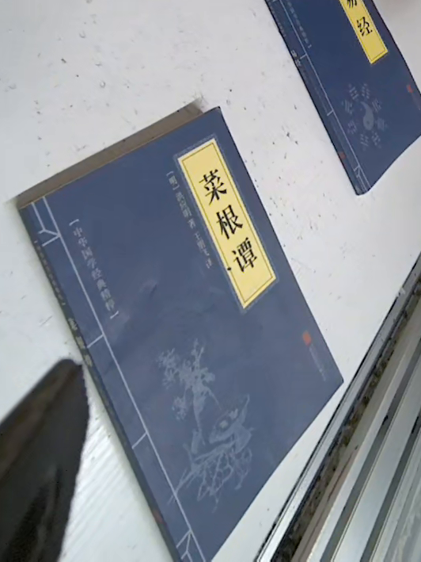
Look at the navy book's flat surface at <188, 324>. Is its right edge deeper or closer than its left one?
deeper
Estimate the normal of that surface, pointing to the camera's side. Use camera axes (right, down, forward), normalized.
(0.58, -0.05, -0.81)
